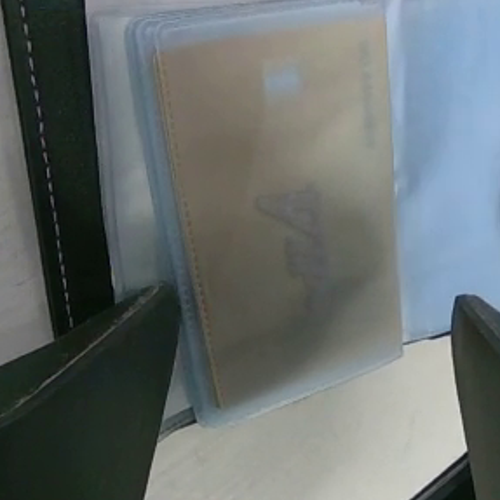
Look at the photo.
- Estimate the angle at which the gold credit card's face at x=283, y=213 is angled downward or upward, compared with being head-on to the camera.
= down by 15°
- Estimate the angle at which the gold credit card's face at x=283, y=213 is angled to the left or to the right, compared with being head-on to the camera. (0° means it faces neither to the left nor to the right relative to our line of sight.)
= right by 30°
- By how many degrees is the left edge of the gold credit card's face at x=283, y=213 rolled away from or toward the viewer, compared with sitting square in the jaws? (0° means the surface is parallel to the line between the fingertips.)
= toward by 34°
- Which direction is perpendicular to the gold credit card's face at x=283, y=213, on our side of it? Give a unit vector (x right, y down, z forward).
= [0.45, 0.27, -0.85]
